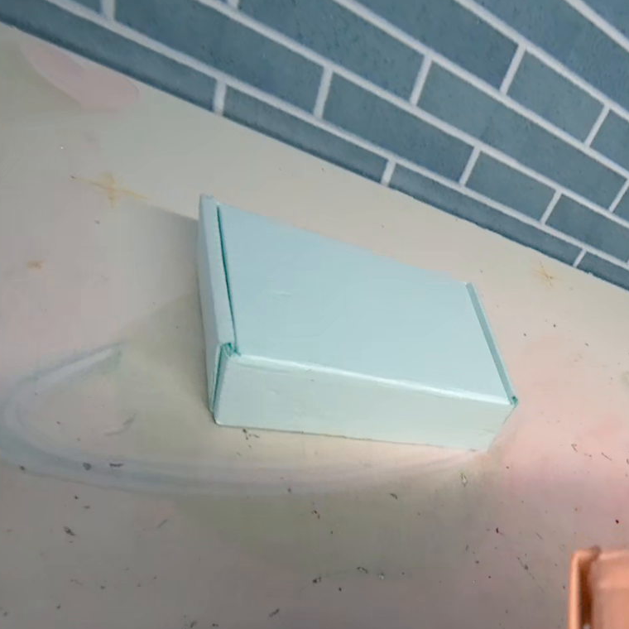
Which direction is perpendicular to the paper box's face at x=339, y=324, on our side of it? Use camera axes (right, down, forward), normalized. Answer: [0.28, -0.74, -0.61]
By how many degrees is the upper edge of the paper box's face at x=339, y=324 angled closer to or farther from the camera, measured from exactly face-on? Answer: 50° farther
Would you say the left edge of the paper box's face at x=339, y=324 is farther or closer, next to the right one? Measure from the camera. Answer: closer
